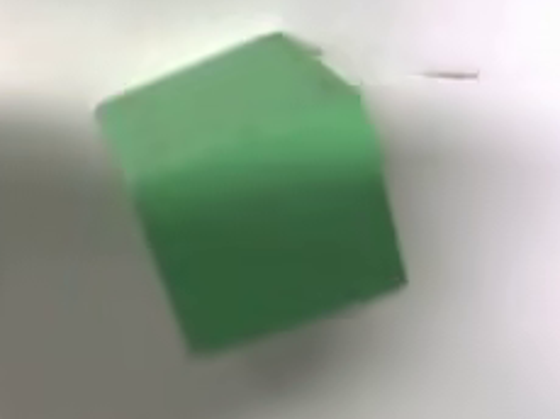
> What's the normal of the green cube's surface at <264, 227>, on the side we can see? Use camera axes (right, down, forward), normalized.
(0.29, 0.34, -0.89)
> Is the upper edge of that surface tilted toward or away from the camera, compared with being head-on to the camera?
Toward.
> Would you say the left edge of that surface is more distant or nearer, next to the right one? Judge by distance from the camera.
Nearer.
